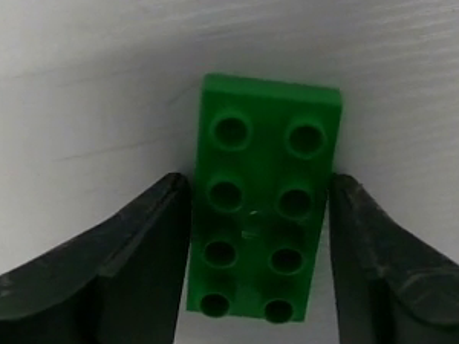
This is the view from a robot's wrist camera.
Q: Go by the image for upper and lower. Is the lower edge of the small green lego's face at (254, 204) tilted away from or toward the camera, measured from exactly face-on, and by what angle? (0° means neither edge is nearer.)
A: Away by 32°.
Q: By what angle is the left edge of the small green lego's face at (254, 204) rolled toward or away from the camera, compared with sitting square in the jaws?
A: Away by 1°.
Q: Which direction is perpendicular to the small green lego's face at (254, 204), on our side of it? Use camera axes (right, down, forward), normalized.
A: (-0.10, 0.48, -0.87)
